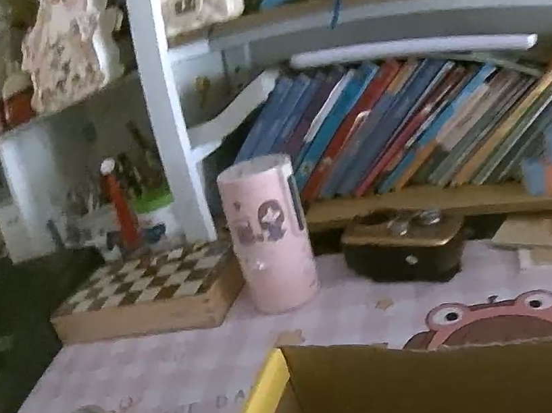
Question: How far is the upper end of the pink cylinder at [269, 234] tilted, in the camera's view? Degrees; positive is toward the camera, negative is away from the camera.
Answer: 20

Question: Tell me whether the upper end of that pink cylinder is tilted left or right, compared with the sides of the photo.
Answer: Left.

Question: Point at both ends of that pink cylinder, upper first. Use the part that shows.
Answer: [252, 158] and [289, 310]

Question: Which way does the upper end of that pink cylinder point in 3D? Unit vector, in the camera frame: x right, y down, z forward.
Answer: x=-0.23, y=-0.93, z=-0.29

